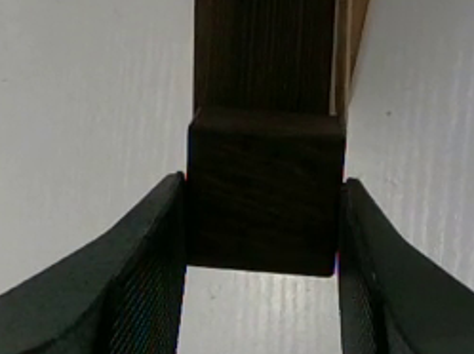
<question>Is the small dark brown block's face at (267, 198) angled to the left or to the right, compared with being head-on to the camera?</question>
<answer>To the left</answer>
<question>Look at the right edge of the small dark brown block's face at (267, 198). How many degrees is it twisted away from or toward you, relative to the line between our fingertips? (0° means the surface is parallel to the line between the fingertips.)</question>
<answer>Toward me by 6 degrees</answer>
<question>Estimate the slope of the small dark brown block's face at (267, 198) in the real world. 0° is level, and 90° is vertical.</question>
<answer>3 degrees</answer>
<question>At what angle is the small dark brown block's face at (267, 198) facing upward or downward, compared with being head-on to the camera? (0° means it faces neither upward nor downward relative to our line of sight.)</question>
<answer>Downward by 17 degrees</answer>
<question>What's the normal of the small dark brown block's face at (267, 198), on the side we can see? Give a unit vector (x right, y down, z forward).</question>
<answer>x=-0.18, y=0.27, z=-0.95</answer>
